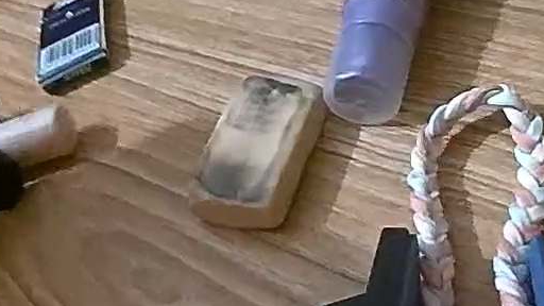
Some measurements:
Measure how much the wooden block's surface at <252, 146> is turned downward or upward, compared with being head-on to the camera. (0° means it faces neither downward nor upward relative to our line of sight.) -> 41° upward
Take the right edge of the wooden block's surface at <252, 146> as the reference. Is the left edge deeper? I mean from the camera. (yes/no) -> yes
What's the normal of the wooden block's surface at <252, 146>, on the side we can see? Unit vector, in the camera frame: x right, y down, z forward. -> x=-0.33, y=-0.61, z=-0.72
